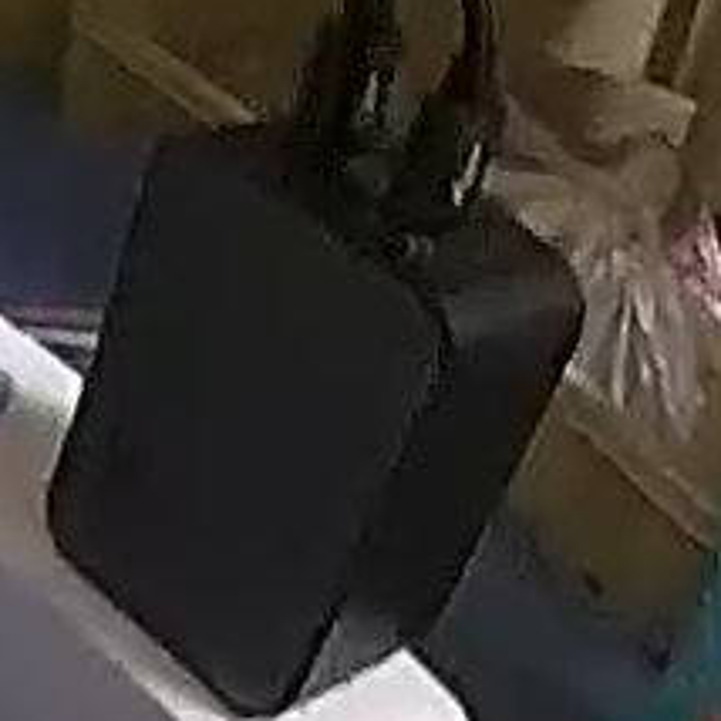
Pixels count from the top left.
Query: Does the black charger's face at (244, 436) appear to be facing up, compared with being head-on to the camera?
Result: no
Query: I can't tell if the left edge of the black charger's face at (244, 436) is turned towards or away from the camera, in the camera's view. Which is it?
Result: away
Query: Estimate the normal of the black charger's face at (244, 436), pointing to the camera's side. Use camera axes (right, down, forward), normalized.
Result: x=-0.48, y=0.27, z=-0.83
